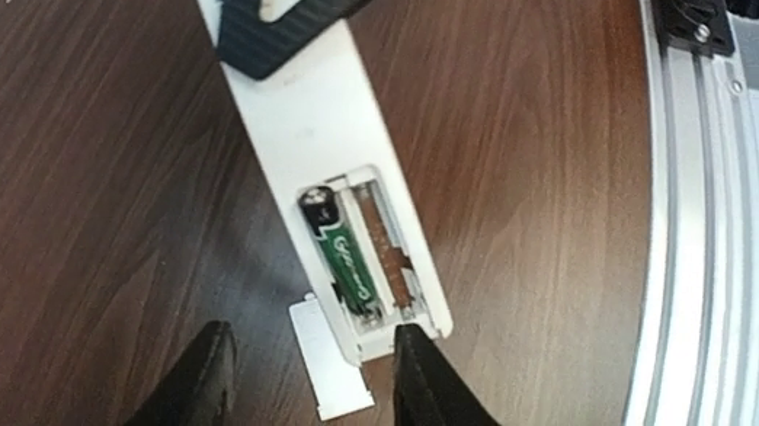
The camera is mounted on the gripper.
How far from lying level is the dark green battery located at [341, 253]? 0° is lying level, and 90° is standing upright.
46°

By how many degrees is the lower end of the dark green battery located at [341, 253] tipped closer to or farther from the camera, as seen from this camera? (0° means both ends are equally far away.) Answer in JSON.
{"direction": "farther", "degrees": 32}

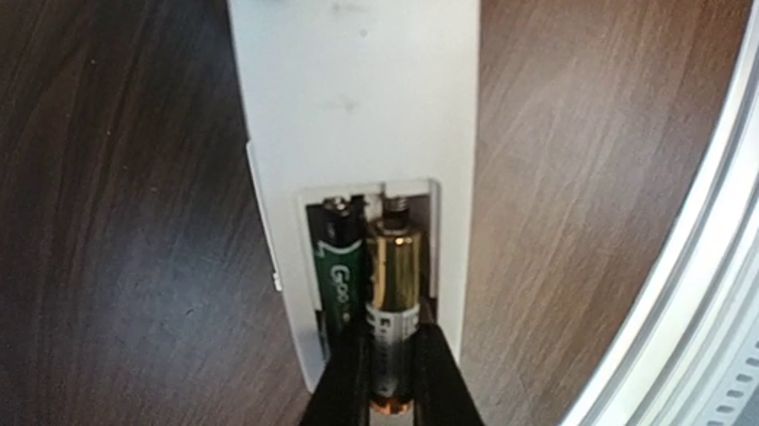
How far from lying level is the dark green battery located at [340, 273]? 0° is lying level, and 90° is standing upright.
23°

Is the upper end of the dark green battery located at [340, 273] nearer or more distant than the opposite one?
nearer

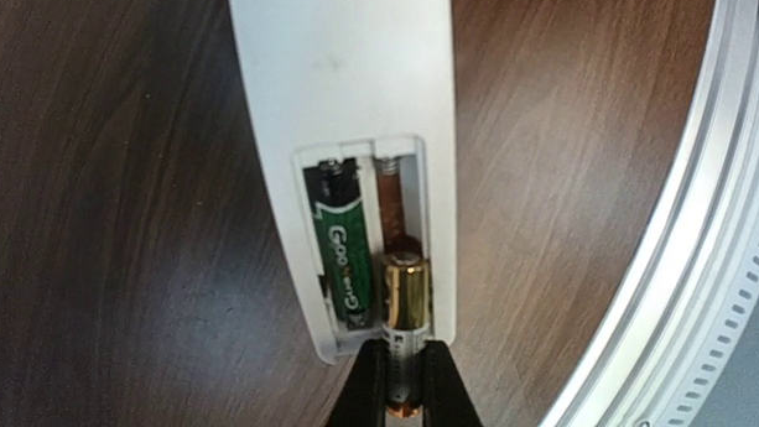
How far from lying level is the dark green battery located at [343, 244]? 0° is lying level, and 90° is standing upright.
23°

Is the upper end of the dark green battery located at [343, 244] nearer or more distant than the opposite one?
nearer

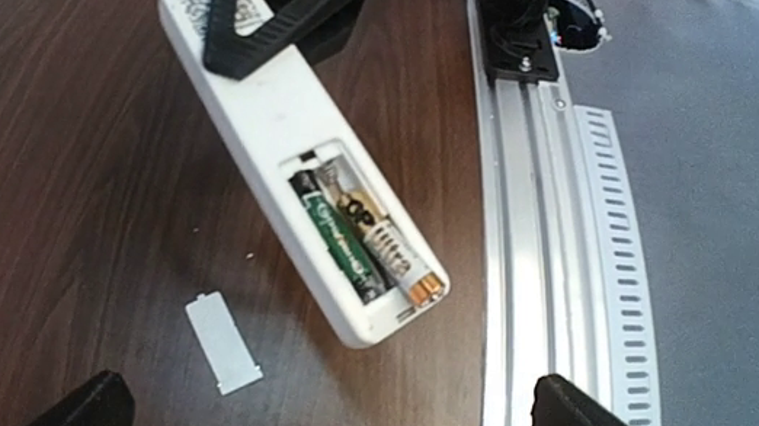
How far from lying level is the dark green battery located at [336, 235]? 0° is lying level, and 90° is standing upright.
15°

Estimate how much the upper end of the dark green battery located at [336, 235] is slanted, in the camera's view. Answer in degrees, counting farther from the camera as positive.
6

